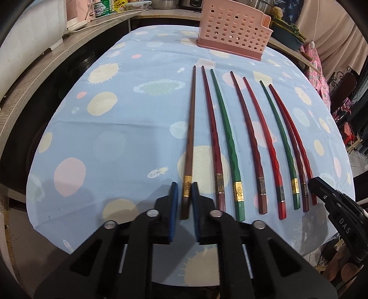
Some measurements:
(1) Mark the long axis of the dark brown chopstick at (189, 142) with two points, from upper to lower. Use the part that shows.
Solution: (194, 65) and (184, 219)
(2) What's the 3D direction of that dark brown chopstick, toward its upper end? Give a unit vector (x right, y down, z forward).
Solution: (0.08, -0.88, 0.46)
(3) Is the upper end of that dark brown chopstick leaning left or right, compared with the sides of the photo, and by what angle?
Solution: Right by 4°
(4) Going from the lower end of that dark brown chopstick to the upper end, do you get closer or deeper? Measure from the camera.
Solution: Deeper
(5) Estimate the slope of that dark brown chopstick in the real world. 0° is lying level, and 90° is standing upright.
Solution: 0°
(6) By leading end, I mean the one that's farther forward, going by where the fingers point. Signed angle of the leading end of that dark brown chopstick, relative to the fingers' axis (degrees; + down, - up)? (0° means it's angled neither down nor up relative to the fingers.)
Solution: -47
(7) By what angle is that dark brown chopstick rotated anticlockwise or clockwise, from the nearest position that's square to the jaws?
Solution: Clockwise by 6°
